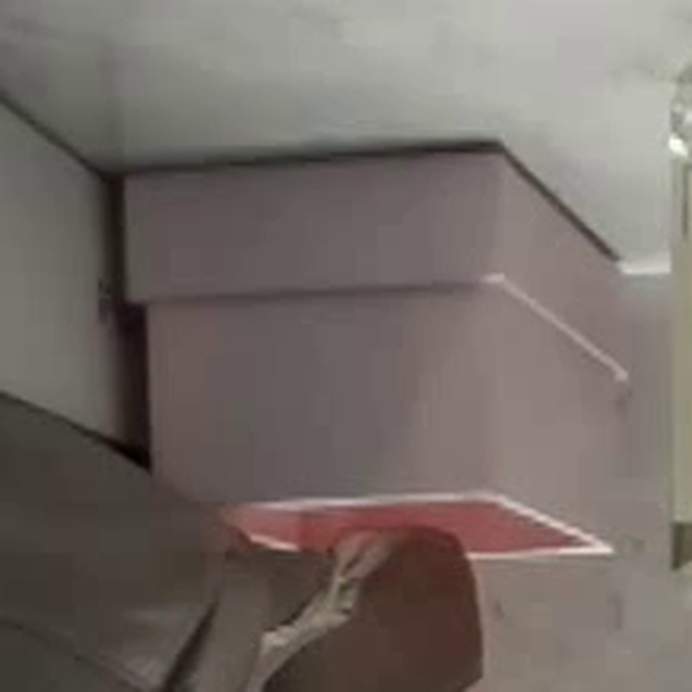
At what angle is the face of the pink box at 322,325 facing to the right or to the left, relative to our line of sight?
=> to the left by 15 degrees
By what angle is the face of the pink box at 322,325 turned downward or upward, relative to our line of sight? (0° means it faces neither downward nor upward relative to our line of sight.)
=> upward by 6 degrees
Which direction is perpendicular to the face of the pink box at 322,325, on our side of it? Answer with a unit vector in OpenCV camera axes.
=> (-0.25, -0.10, -0.96)
